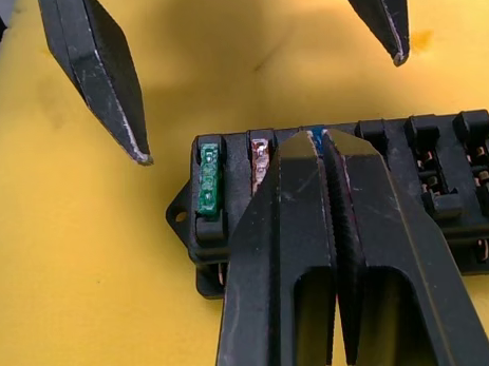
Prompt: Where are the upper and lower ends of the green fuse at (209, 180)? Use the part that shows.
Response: (209, 143) and (210, 217)

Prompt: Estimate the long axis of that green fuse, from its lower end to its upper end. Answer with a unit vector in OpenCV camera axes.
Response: (-0.06, -0.91, 0.41)

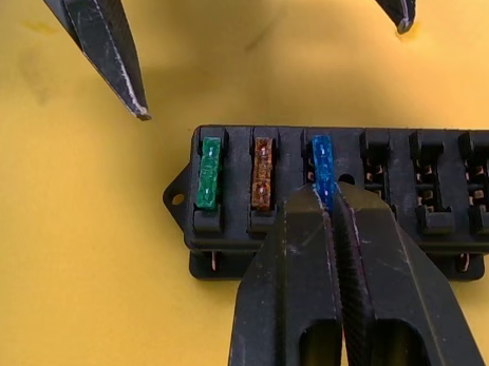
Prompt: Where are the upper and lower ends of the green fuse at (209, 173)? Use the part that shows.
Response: (212, 138) and (206, 209)

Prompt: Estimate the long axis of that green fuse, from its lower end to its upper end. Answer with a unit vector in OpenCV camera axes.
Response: (0.05, -0.93, 0.35)

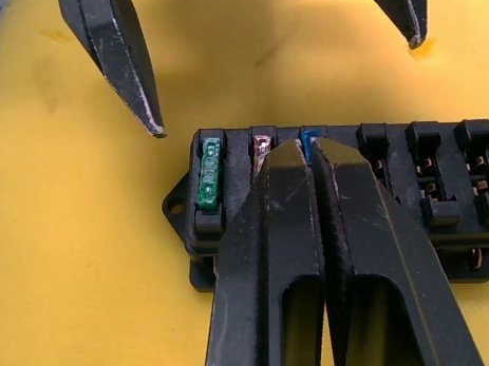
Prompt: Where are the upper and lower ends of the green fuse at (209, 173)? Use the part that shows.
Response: (213, 138) and (206, 209)

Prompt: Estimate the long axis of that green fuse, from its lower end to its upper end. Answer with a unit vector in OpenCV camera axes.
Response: (0.03, -0.86, 0.51)

